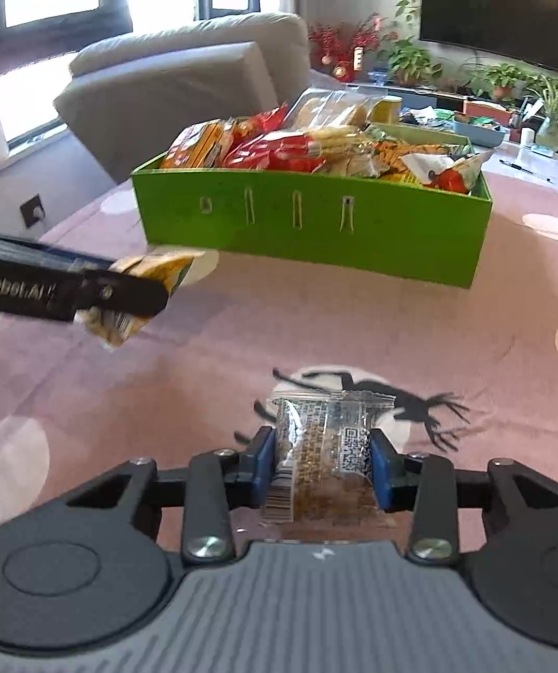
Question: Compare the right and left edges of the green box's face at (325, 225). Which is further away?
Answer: The left edge

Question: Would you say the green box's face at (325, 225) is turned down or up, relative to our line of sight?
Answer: Down

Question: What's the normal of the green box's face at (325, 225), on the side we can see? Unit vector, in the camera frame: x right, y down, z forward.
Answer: (-0.35, 0.65, -0.68)

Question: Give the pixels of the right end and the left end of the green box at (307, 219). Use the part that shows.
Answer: (485, 249) and (129, 207)

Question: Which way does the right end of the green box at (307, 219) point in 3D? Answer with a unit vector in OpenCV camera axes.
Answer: (0.94, 0.19, -0.30)

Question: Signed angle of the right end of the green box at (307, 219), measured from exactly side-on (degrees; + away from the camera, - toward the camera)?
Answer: -20

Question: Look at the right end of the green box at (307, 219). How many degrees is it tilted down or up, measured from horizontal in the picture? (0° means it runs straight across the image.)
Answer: 7° down

